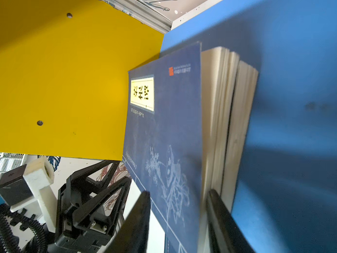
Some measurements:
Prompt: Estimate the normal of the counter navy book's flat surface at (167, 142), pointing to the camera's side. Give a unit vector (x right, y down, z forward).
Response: [-0.90, 0.02, -0.44]

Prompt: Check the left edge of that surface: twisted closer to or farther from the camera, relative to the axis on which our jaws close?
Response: farther

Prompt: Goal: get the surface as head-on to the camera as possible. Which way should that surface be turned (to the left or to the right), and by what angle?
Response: turn it 64° right

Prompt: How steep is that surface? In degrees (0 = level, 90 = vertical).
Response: 10°

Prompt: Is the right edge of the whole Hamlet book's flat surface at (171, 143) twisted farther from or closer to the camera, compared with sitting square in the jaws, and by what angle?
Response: 61° closer

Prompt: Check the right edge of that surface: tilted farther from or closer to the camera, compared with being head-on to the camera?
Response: closer

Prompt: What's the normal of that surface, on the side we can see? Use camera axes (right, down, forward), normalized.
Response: [-0.90, 0.02, -0.44]

